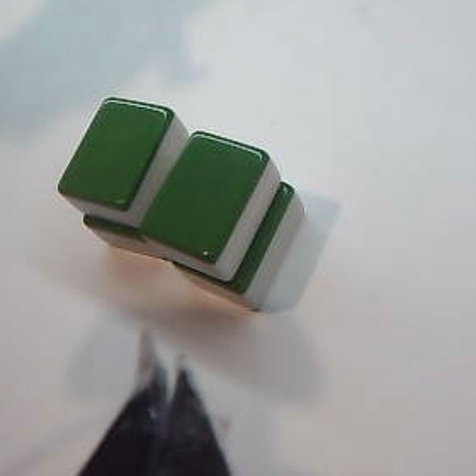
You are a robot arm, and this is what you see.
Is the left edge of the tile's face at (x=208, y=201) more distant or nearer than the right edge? more distant
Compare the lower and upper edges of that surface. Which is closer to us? lower
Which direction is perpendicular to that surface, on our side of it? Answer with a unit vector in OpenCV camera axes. [-0.30, -0.39, -0.87]
